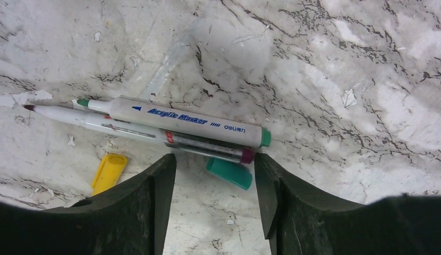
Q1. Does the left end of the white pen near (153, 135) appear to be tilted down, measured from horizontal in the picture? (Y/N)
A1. N

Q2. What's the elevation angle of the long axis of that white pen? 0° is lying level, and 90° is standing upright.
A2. 3°

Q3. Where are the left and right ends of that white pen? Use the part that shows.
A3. (24, 105) and (253, 158)

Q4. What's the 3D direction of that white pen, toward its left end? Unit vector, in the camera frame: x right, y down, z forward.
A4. x=-0.97, y=-0.23, z=-0.05

